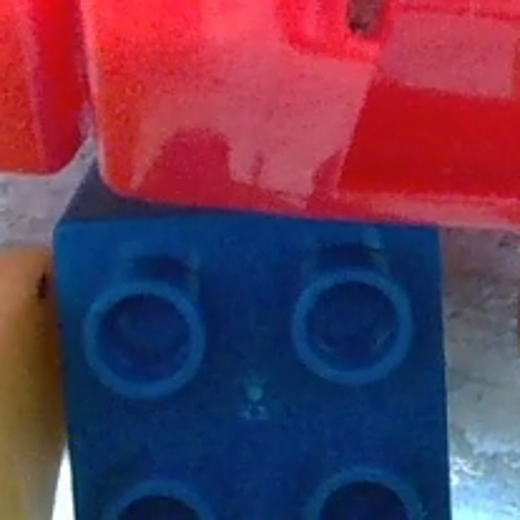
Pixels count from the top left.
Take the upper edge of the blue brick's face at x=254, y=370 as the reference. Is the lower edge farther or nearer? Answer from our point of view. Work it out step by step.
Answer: Normal (right, down, forward): (-0.02, 0.29, -0.96)
Result: Farther
